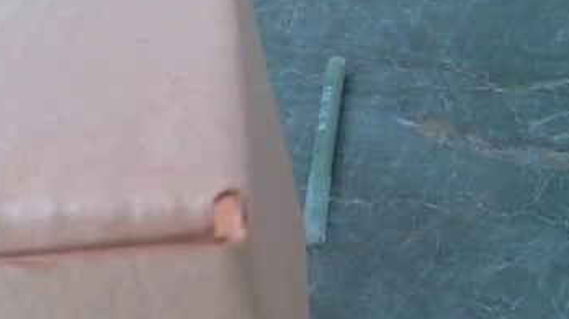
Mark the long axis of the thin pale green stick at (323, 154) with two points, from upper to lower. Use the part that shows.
(337, 56) and (310, 246)
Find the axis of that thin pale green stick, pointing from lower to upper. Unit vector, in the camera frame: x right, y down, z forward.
x=0.12, y=-0.83, z=0.54
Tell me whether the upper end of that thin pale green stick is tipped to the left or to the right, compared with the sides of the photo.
Right.
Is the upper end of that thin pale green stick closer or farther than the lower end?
Farther.
